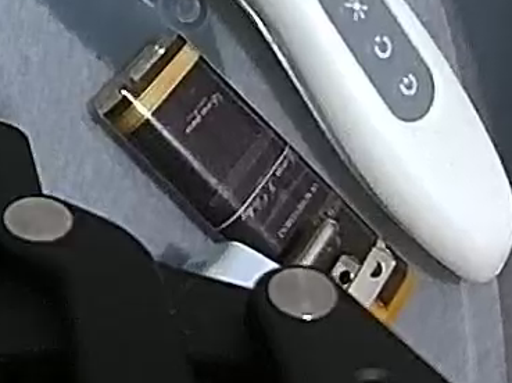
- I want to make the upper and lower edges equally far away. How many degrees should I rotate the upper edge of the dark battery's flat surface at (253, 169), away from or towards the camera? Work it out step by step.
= Normal (right, down, forward): [0.48, -0.09, -0.87]
Result: turn it 7° towards the camera
